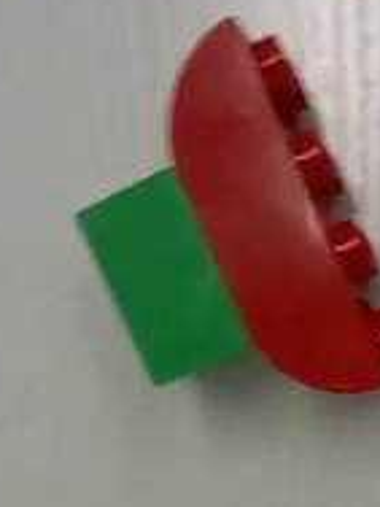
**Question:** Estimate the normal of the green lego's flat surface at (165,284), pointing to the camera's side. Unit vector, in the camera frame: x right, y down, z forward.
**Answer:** x=-0.25, y=-0.06, z=-0.97

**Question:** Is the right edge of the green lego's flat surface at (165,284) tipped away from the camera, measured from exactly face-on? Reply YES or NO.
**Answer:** NO

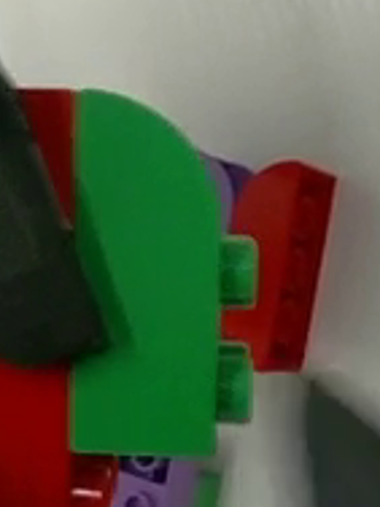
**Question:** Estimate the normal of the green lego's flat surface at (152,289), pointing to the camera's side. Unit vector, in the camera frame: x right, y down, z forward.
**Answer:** x=0.06, y=0.02, z=-1.00

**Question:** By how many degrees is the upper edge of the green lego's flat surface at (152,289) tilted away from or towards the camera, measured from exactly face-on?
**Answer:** towards the camera by 3°

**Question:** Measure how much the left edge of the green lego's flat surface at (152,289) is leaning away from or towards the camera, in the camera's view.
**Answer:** towards the camera by 1°

